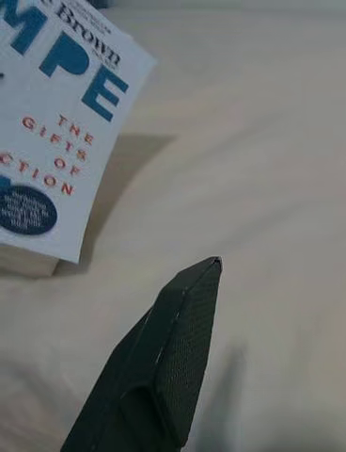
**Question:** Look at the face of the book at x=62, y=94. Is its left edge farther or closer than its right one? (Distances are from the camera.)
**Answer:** closer

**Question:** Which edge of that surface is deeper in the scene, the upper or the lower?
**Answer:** upper

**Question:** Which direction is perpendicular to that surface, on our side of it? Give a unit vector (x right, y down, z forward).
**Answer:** (0.68, -0.11, -0.72)

